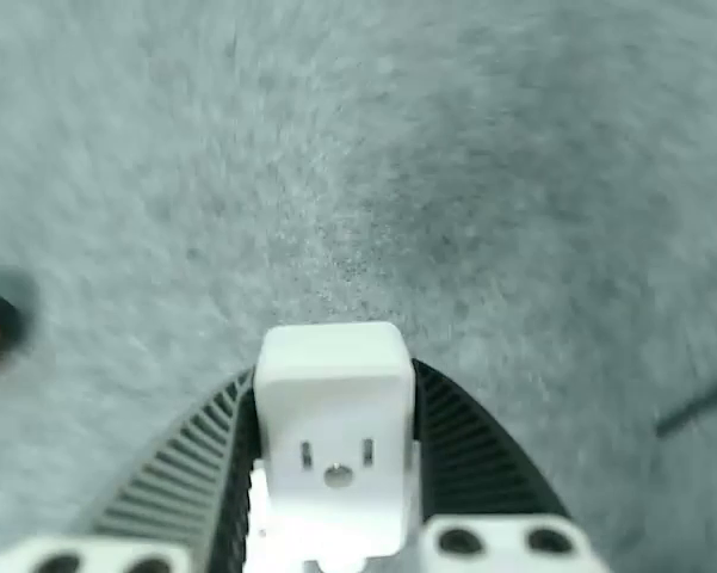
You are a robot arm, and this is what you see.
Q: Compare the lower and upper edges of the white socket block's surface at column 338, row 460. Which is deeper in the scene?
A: lower
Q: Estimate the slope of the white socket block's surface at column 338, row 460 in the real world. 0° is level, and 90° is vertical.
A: 19°
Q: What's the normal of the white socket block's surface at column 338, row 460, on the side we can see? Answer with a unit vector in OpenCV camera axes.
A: x=0.03, y=0.43, z=-0.90
